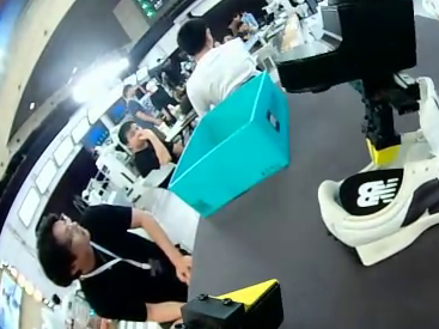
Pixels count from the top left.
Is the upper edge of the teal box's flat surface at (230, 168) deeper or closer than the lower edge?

closer

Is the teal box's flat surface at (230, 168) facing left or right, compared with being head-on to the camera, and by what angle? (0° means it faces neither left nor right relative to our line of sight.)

8° left

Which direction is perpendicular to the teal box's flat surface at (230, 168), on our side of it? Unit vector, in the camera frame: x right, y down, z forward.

(-0.15, 0.61, -0.78)

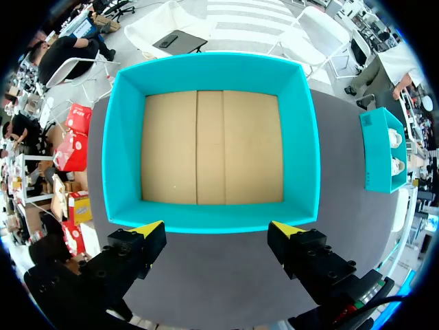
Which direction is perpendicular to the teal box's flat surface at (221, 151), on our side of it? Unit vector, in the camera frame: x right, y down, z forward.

(0.03, -0.01, -1.00)

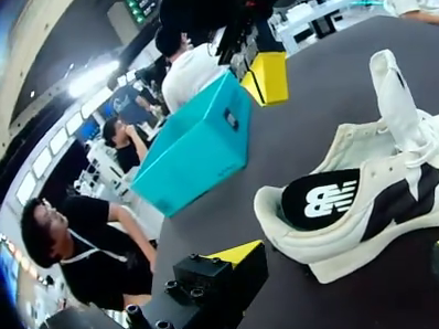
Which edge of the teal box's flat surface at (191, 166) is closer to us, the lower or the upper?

upper

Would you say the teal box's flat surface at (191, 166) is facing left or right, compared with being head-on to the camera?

left

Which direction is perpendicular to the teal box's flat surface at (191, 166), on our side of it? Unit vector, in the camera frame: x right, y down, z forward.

(-0.09, 0.62, -0.78)

